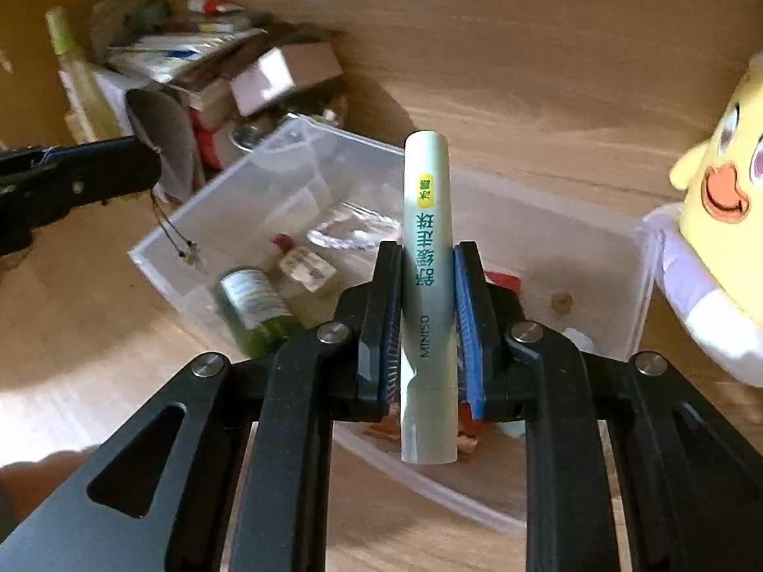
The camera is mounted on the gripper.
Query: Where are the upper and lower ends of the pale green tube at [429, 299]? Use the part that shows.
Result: [424, 131] and [434, 464]
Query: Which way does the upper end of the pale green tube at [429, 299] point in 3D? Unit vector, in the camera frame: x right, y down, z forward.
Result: (0.01, -0.99, 0.17)
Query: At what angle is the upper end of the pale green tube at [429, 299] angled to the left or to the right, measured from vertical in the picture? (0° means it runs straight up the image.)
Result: left by 2 deg
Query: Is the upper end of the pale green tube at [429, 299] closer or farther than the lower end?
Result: farther
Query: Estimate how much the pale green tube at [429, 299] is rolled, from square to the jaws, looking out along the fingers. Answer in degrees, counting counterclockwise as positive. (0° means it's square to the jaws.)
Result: 2
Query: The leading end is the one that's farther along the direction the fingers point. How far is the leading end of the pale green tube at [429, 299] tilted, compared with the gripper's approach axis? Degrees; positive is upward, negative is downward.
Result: 47
